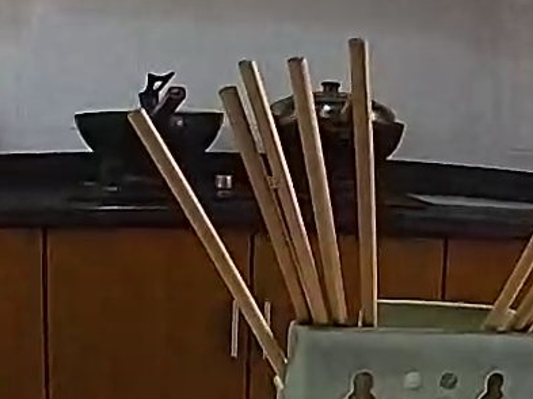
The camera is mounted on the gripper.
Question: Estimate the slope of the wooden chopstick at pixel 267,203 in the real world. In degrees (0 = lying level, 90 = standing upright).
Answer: 63°

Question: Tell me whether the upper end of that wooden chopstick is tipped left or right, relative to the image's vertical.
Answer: Left

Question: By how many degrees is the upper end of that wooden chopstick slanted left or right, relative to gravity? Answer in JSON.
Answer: {"direction": "left", "degrees": 20}

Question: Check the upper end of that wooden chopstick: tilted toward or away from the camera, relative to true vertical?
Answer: Toward

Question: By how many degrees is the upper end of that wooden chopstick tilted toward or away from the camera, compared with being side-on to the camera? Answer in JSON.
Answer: {"direction": "toward", "degrees": 23}

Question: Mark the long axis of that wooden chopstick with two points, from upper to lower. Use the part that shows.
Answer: 227,86 and 304,321

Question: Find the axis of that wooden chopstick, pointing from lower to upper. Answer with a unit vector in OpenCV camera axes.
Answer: (-0.28, -0.88, -0.38)

